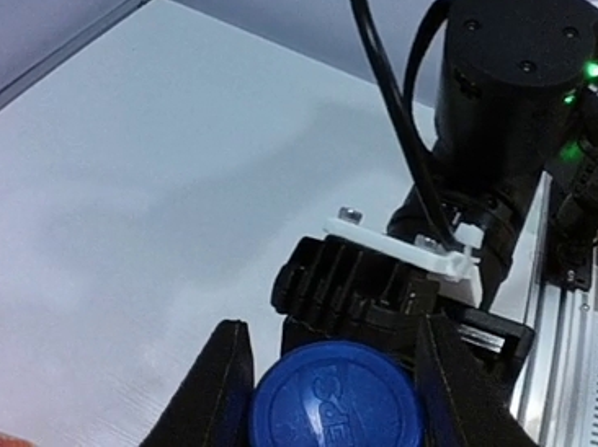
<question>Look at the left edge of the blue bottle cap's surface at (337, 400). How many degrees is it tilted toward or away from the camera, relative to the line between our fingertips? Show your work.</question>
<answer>Normal (right, down, forward): (0.01, -0.47, -0.89)
Line between the fingertips: (1.00, 0.00, -0.03)
Result: toward by 2 deg</answer>
